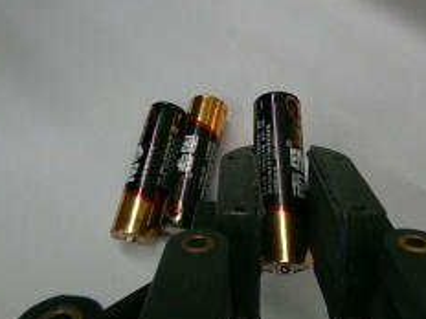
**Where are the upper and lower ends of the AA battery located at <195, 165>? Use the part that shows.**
<214, 97> and <176, 234>

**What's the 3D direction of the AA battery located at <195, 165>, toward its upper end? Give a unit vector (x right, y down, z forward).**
(0.23, -0.88, 0.41)

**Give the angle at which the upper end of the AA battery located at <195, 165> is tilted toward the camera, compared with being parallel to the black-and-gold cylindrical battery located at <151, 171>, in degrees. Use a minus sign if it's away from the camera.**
-1

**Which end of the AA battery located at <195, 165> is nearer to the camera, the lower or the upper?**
the lower end

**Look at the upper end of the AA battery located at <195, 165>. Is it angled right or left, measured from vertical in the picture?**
right

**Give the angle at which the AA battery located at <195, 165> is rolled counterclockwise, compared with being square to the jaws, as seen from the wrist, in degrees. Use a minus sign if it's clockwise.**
-15

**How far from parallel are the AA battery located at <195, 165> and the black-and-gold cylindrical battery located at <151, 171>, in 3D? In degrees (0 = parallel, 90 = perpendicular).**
3 deg

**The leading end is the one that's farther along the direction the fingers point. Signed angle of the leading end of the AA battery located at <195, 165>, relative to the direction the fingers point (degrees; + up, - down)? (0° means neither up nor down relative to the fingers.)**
46

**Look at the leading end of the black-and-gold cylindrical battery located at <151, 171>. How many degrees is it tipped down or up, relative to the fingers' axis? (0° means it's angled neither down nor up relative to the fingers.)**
48 deg up

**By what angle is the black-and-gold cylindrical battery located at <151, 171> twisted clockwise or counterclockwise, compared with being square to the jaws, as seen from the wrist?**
11 deg clockwise

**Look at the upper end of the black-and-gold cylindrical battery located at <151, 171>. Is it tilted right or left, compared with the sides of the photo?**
right

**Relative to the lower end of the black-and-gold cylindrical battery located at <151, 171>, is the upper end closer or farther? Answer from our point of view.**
farther

